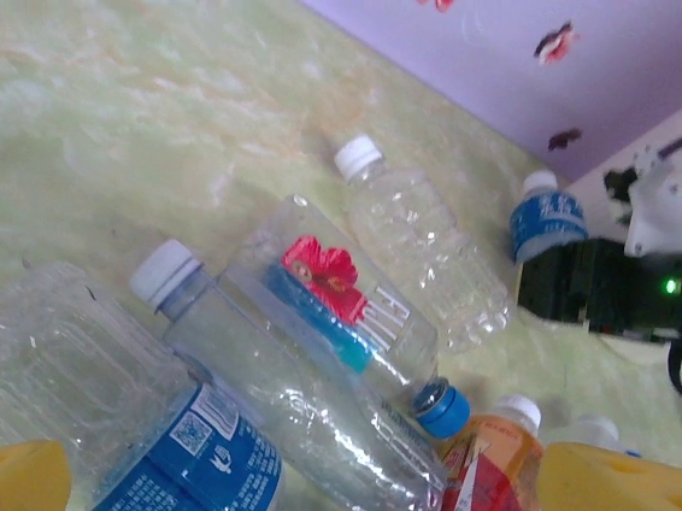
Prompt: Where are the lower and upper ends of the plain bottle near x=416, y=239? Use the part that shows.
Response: x=491, y=336 and x=343, y=147

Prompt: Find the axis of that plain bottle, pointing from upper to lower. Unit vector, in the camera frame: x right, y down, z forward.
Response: x=0.58, y=0.79, z=-0.22

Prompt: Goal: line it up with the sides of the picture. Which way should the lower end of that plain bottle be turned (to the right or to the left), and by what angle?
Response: turn it 38 deg left

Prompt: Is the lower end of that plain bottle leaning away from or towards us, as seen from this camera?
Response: towards

